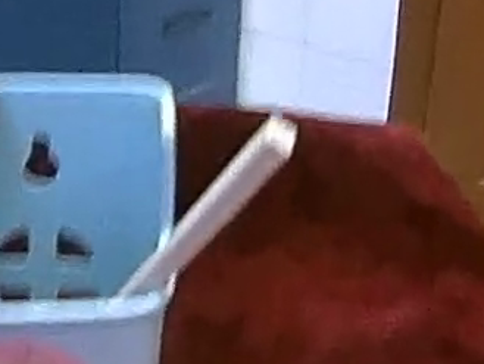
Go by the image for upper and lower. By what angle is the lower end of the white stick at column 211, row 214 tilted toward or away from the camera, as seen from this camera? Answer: 39 degrees away from the camera
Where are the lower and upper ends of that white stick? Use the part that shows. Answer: column 127, row 304 and column 293, row 122
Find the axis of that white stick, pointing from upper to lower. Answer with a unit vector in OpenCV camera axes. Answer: [-0.56, 0.59, 0.58]
